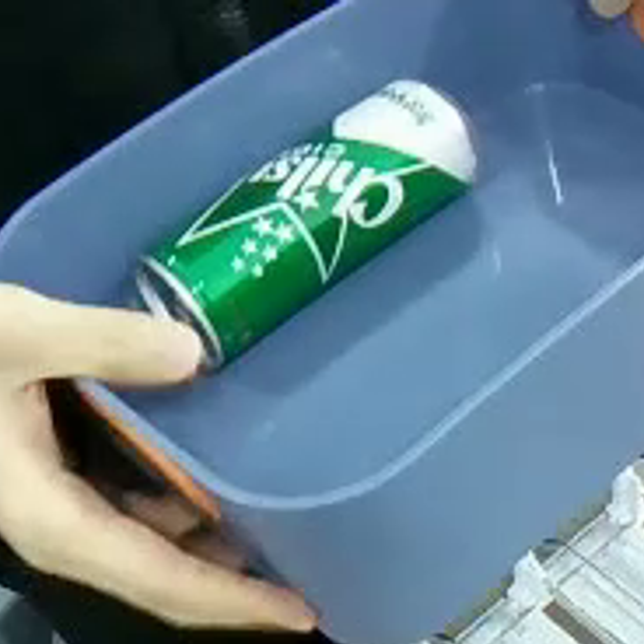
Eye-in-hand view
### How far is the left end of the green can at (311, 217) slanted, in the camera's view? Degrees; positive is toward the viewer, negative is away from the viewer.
17

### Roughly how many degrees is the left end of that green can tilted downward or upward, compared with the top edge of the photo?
Downward by 37°.

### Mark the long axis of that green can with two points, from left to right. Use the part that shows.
(168, 330) and (460, 111)

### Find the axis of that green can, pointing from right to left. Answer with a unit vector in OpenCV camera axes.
x=-0.75, y=0.61, z=-0.24

